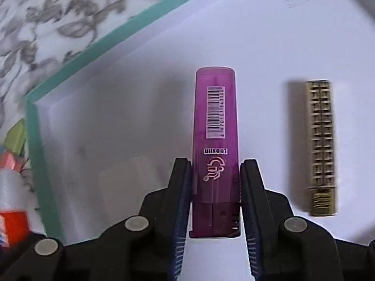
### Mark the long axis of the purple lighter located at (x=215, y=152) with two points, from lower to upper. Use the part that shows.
(x=216, y=237) and (x=214, y=67)

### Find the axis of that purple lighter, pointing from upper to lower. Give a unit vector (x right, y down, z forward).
x=-0.03, y=0.96, z=-0.29

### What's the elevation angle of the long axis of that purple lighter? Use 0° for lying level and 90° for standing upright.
4°

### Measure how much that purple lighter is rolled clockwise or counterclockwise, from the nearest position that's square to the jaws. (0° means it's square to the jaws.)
0°

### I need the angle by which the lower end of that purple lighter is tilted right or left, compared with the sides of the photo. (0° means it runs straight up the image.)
0°

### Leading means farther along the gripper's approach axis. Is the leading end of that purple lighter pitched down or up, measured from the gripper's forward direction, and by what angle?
48° up

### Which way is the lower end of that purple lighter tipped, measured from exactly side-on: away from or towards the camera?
towards

